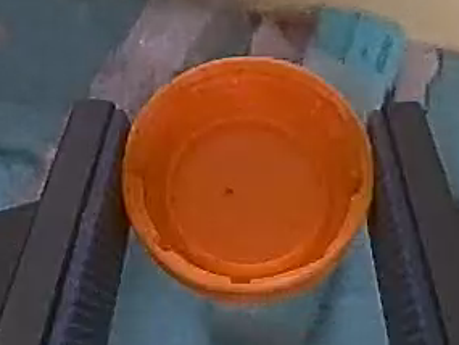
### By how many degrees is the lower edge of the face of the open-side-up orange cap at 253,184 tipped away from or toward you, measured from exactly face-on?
toward me by 3 deg

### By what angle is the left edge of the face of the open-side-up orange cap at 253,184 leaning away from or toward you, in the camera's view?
away from me by 3 deg

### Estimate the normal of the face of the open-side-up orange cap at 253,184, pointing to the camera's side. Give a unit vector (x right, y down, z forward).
(-0.07, -0.07, -0.99)

